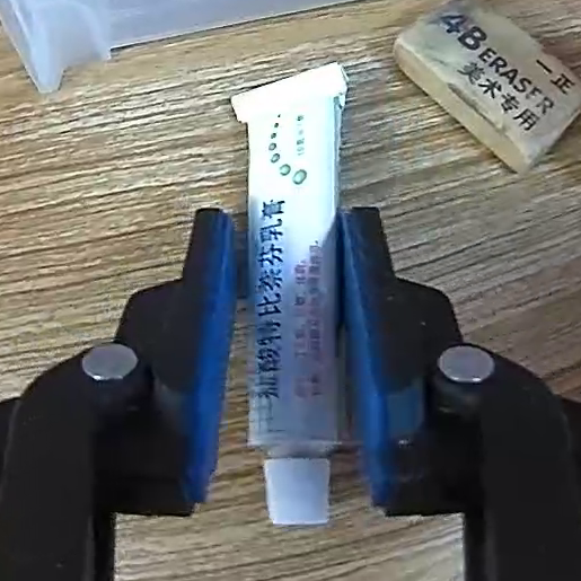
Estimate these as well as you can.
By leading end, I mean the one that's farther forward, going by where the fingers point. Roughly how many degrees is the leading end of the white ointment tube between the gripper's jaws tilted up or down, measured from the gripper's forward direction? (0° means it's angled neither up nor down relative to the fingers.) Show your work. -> Ends: upper (293, 63); lower (296, 524)
Axis, lower to upper (right, down, forward): (0.00, -0.96, 0.27)
Fingers: (-0.01, -0.56, 0.83)
Result: 40° up
